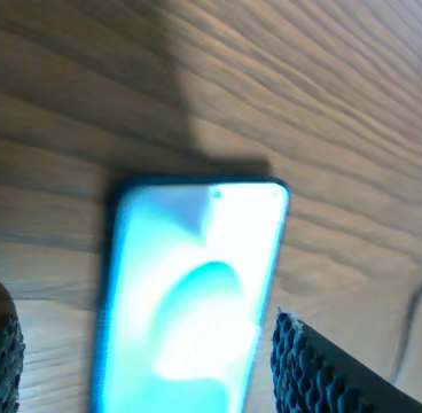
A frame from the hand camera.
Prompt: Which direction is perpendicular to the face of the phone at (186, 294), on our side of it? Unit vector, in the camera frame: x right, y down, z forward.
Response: (0.68, 0.25, -0.69)

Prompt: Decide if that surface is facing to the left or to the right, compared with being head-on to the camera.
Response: To the right

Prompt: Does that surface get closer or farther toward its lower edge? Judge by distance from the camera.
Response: Farther

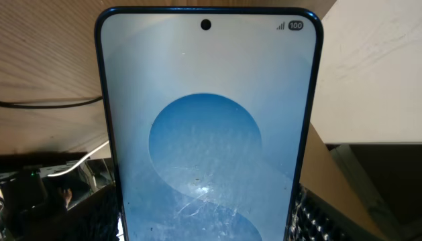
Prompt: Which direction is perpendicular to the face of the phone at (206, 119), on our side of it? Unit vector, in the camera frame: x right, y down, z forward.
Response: (0.00, 0.30, -0.95)

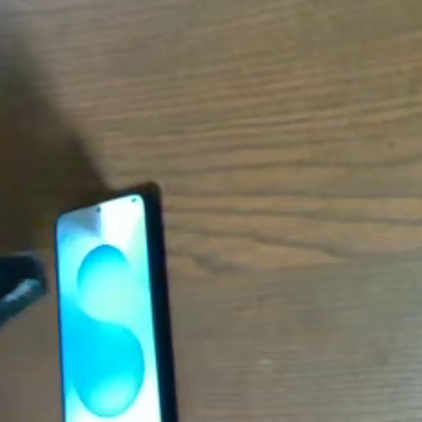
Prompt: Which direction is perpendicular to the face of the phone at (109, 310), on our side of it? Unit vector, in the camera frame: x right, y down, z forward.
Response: (-0.71, 0.01, -0.70)

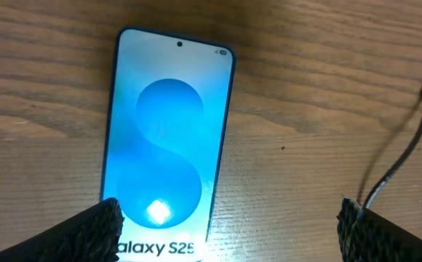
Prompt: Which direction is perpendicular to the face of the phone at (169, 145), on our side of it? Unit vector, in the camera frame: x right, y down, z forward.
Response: (0.11, 0.13, -0.99)

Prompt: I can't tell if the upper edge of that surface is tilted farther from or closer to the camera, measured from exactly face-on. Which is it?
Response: Closer to the camera

